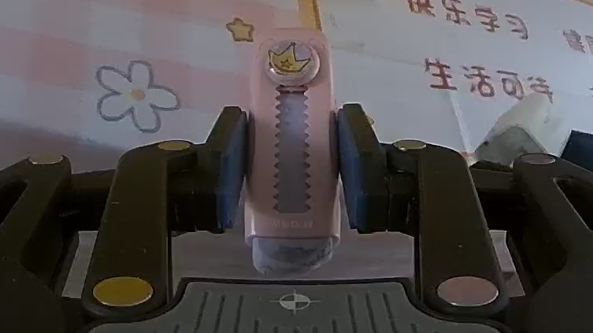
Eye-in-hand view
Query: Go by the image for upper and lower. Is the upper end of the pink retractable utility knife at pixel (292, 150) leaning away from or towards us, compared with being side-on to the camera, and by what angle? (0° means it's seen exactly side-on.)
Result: 12° away
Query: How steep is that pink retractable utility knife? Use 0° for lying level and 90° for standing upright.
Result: 15°
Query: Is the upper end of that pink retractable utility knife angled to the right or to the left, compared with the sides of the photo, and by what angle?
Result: 0°
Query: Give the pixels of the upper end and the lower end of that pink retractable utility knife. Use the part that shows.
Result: (293, 27) and (291, 273)
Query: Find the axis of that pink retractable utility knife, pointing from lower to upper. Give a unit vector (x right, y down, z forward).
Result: [0.00, -0.98, 0.18]
